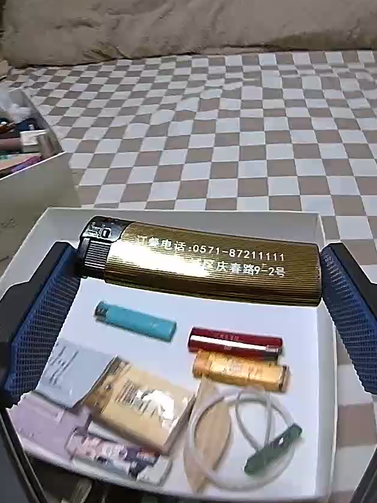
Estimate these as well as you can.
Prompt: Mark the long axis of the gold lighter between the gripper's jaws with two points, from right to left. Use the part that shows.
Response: (323, 277) and (79, 244)

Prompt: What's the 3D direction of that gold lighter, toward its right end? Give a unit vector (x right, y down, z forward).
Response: (0.99, 0.14, -0.05)

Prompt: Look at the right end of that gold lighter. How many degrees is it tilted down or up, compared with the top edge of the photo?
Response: 8° down

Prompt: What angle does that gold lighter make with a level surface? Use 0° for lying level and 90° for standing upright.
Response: 11°

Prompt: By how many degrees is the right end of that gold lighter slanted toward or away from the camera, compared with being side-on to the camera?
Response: 1° toward

